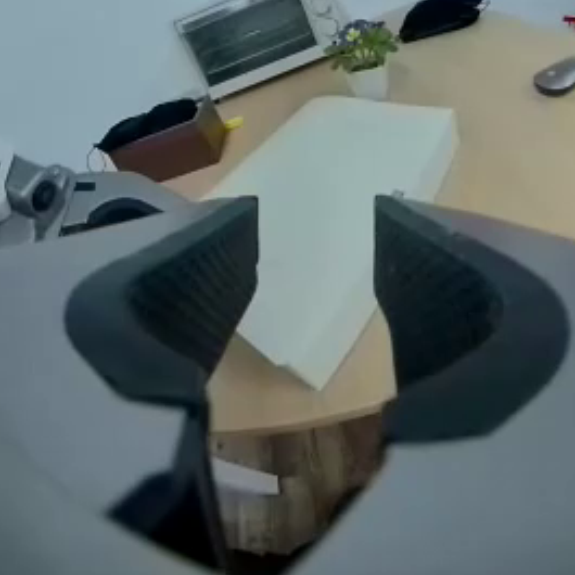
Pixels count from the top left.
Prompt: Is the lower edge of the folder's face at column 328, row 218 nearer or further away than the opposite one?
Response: nearer

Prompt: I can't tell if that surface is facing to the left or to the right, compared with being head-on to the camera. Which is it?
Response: left

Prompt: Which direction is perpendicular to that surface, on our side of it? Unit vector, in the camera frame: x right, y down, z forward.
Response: (-0.38, -0.53, -0.76)

